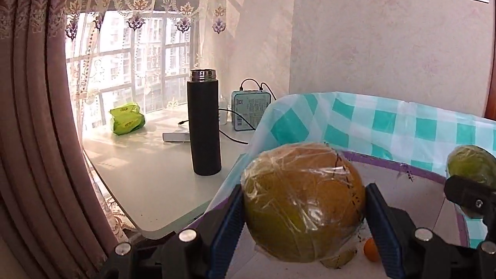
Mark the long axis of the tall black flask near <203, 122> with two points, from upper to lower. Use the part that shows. <203, 68> and <208, 175>
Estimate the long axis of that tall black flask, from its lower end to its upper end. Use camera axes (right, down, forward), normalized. [-0.01, -0.95, -0.32]
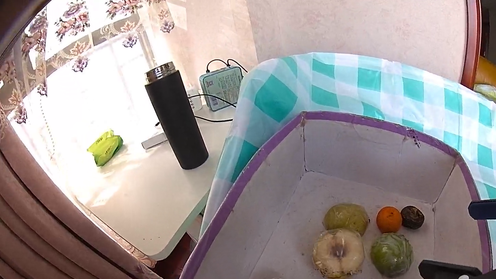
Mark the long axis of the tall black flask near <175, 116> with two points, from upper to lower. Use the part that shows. <156, 67> and <197, 167>
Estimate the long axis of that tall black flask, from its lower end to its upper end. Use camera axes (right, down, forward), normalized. [-0.21, -0.85, -0.48]
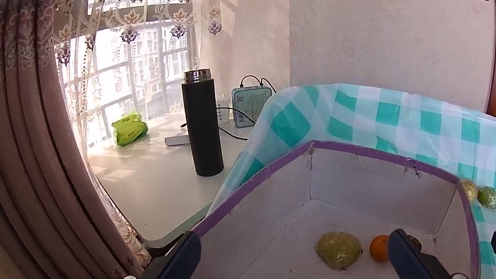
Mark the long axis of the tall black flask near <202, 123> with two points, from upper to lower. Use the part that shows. <195, 69> and <211, 175>
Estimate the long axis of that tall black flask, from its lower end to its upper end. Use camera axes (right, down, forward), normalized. [-0.10, -0.93, -0.36]
